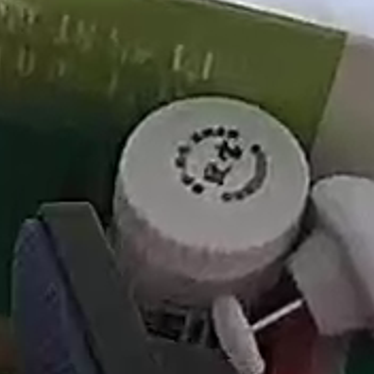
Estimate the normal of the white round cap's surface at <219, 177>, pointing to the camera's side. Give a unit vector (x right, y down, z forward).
[0.10, -0.58, -0.81]
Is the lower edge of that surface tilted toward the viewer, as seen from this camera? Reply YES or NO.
YES
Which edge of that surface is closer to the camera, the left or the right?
The left edge
